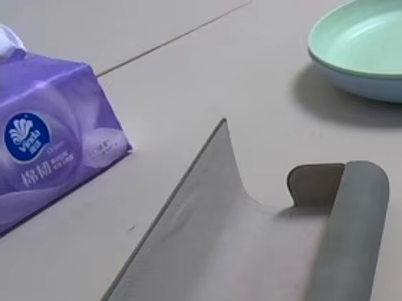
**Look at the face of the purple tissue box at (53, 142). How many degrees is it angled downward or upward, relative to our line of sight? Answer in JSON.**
{"direction": "down", "degrees": 4}

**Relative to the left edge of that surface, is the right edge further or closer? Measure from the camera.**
Further.

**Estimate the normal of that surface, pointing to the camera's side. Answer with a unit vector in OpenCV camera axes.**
[0.72, 0.08, -0.69]

